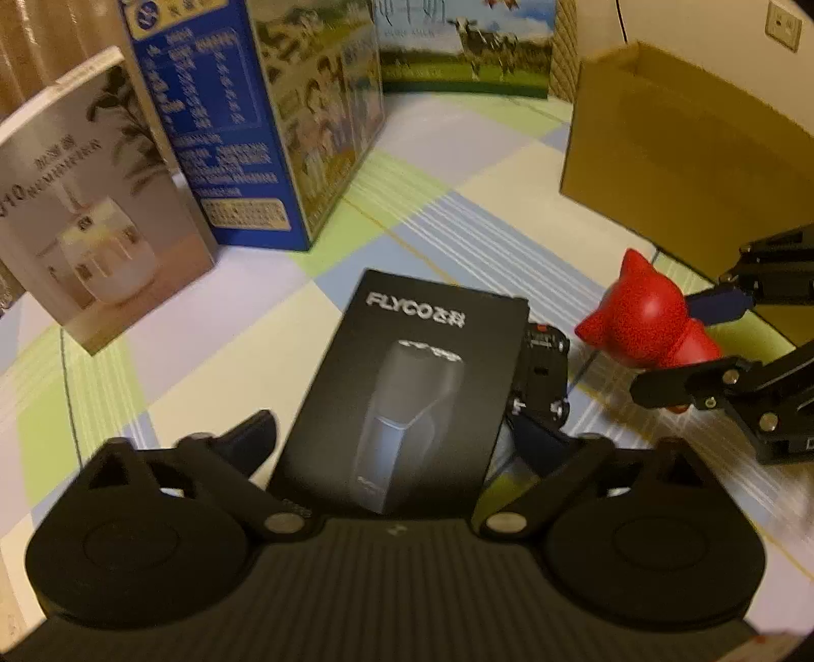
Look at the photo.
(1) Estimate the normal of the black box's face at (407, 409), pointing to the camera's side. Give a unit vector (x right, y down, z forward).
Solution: x=-0.11, y=-0.44, z=-0.89
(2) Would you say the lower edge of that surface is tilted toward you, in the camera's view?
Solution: yep
